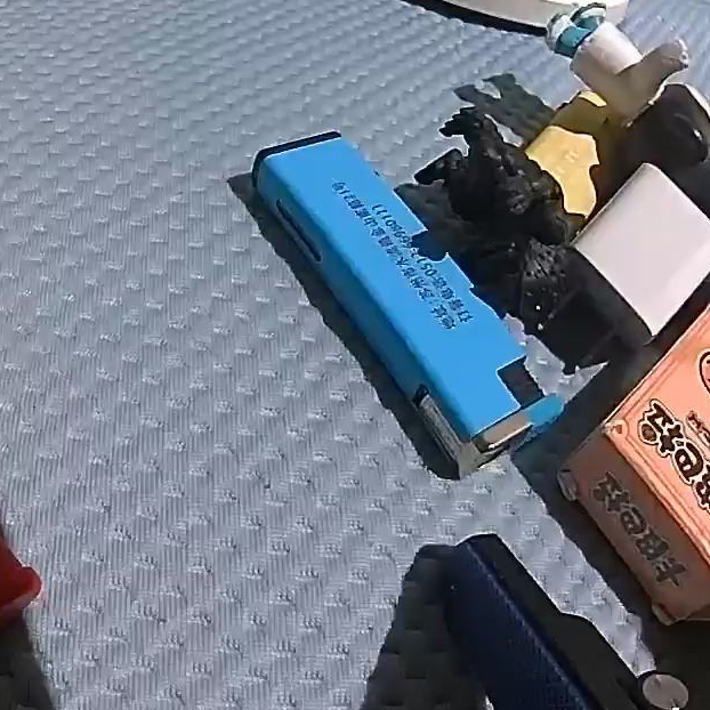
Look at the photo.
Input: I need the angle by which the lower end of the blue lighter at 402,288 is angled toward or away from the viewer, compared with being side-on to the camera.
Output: Toward by 25 degrees
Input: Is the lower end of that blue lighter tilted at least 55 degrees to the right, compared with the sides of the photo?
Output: No
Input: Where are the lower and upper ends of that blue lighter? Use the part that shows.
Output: 514,450 and 279,134
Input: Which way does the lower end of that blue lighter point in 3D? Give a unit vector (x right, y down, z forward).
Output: x=0.52, y=0.77, z=-0.36
